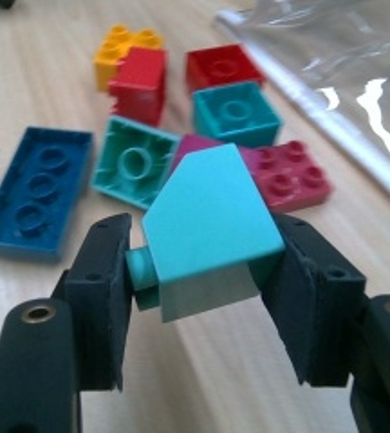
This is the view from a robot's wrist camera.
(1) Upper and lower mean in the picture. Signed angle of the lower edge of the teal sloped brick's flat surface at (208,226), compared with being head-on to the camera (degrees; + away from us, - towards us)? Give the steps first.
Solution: Normal (right, down, forward): (-0.03, -0.46, -0.89)
Result: -26
